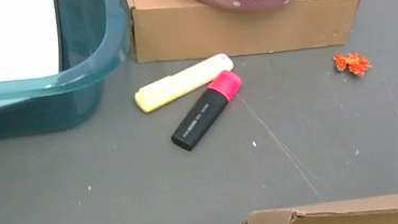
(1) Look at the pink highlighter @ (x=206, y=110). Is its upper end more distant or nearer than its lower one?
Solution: more distant
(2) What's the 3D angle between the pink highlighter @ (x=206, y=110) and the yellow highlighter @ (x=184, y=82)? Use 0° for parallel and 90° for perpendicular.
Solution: 20 degrees
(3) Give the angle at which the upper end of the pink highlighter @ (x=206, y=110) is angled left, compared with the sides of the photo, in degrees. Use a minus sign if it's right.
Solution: -37
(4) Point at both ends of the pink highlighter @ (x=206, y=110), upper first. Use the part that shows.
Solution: (x=234, y=72) and (x=178, y=147)
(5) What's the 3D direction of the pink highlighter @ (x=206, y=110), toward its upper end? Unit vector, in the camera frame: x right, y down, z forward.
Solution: (0.51, -0.64, 0.57)
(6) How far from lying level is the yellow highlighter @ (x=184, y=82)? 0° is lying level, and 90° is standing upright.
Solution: 0 degrees
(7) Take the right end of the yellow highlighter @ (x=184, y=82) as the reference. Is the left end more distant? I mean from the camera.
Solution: no
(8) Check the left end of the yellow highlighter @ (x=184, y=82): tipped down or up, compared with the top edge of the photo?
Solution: down
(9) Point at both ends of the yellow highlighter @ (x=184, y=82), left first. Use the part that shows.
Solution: (x=137, y=106) and (x=231, y=58)
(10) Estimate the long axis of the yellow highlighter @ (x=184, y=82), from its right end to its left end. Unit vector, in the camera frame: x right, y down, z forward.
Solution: (-0.77, 0.42, -0.48)
